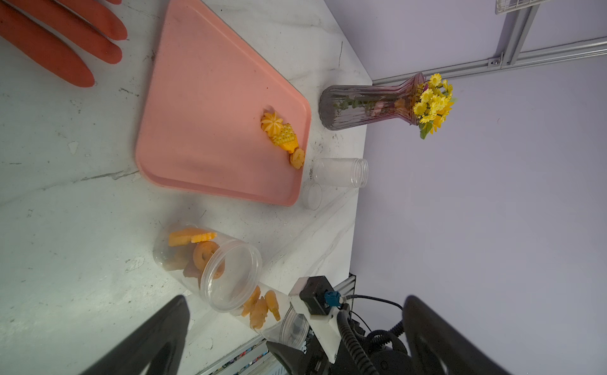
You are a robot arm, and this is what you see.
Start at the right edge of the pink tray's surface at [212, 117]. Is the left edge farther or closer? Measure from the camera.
closer

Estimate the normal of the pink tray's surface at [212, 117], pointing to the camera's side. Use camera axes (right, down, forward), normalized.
(0.82, 0.10, -0.56)

